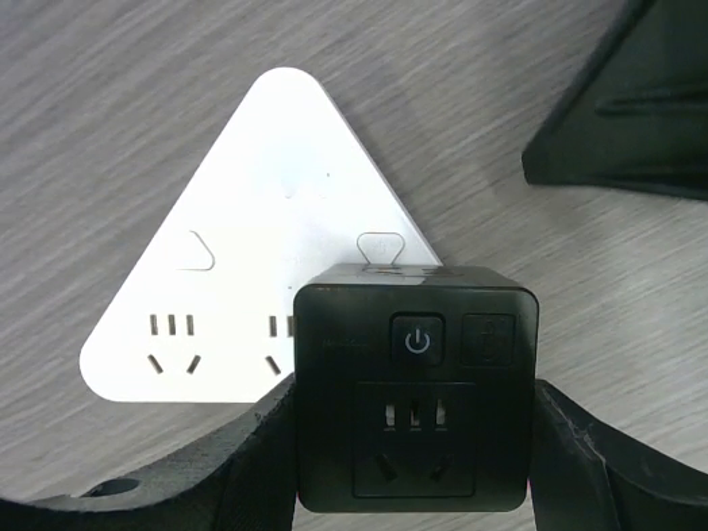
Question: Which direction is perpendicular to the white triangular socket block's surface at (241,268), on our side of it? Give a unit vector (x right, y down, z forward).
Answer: [-0.12, 0.06, -0.99]

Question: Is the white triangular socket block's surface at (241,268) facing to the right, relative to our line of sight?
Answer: no

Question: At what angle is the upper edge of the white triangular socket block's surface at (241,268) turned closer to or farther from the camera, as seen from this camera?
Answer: closer by 4 degrees

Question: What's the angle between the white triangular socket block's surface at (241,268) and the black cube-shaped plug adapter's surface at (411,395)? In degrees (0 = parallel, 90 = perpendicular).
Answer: 1 degree

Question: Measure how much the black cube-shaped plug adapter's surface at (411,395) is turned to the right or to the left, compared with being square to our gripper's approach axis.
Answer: 0 degrees

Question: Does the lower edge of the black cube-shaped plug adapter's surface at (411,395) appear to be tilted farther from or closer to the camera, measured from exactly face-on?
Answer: farther

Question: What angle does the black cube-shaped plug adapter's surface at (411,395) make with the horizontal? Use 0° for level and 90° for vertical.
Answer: 11 degrees

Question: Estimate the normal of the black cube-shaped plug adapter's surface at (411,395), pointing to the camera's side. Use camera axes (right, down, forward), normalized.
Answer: [-0.13, 0.08, -0.99]

